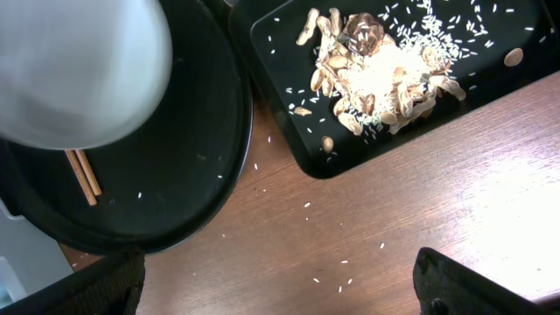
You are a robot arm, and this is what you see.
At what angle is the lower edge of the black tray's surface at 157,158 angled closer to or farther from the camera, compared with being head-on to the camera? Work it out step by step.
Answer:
Normal (right, down, forward): (-0.17, 0.13, -0.98)
Result: 9 degrees farther from the camera.
